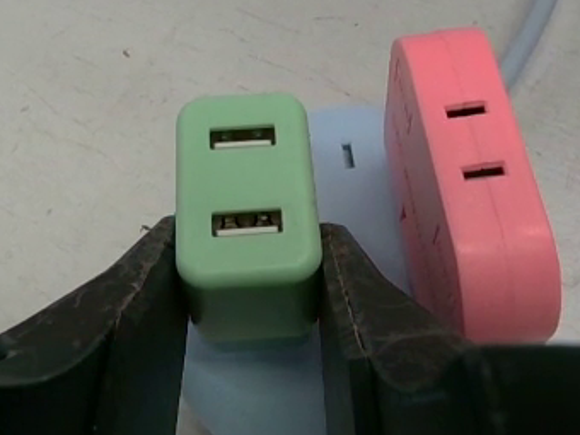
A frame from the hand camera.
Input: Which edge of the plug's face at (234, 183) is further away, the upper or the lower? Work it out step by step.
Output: Normal (right, down, forward): [0.00, -0.42, -0.91]
Result: The upper edge
